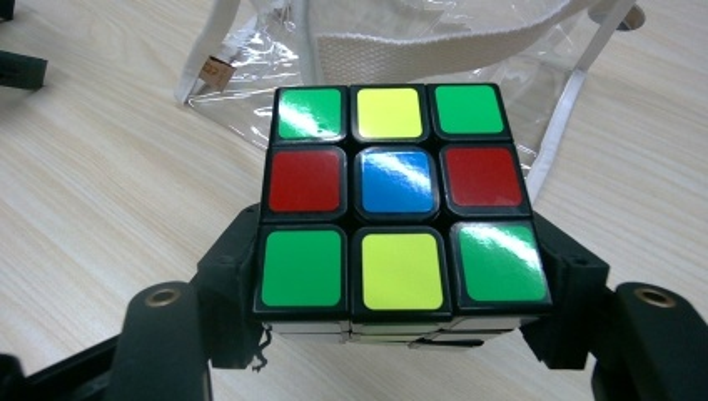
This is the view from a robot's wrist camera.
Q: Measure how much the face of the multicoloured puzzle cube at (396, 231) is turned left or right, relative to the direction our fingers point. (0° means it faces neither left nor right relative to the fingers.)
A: 2° left
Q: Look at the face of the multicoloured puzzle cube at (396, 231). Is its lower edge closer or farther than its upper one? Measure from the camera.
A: closer
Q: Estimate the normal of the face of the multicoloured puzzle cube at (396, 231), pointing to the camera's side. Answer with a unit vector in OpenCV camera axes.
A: (-0.02, -0.43, -0.90)
